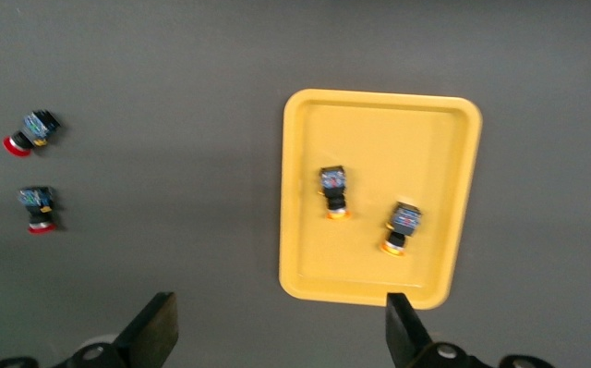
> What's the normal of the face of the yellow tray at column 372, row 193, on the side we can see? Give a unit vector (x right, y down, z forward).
(-0.09, 0.31, -0.95)
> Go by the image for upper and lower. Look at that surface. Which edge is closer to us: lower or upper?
upper
